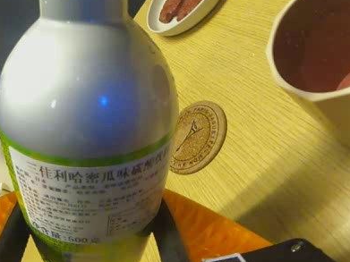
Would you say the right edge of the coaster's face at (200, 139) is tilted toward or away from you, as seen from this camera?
toward me
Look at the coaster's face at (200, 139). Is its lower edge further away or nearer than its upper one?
nearer
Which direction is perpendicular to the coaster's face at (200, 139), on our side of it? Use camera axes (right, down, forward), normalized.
(-0.68, -0.39, -0.62)
